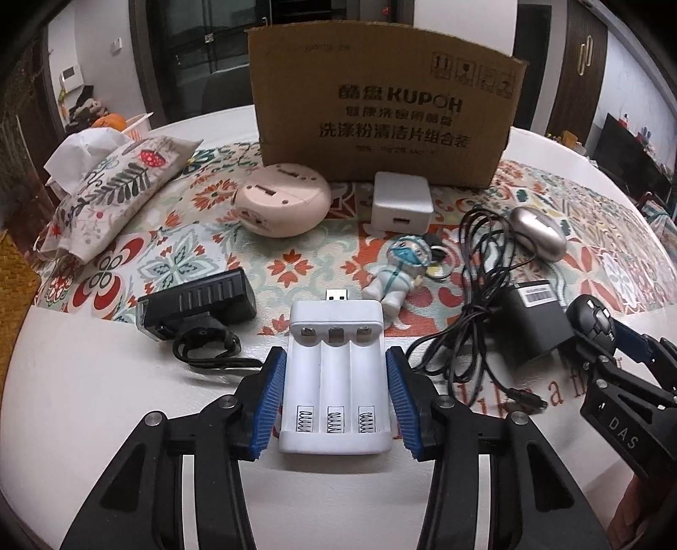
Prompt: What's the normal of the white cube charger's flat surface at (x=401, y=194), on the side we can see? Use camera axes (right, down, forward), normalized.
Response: x=0.00, y=-0.63, z=-0.78

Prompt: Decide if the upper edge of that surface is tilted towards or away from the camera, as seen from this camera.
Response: Away

